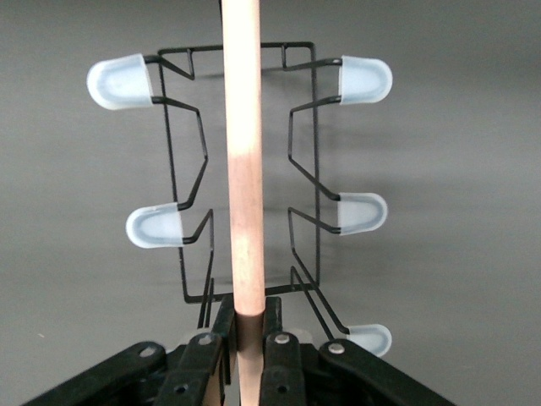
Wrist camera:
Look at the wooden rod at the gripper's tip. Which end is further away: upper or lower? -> The lower end.
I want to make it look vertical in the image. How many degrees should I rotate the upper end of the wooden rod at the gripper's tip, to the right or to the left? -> Turn it 2° to the right.
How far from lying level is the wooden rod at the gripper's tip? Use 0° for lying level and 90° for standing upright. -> 1°.
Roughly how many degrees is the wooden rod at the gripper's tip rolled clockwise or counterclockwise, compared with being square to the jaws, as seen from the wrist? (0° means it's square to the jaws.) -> 0°.
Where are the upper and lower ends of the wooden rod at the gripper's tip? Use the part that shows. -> (240, 0) and (252, 405)
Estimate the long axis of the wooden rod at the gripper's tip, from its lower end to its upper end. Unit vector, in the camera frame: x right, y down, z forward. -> x=-0.01, y=-0.98, z=-0.21
